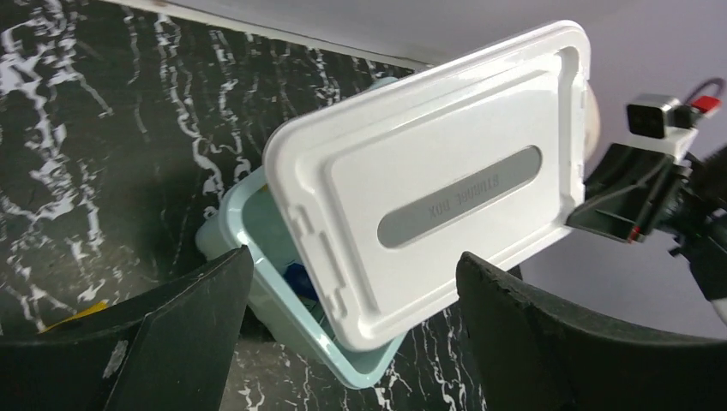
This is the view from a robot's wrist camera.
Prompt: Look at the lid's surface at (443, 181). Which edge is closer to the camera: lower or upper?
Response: Upper.

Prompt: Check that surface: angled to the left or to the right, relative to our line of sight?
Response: Right.

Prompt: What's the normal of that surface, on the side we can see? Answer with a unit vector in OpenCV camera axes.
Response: (0.40, 0.33, -0.85)

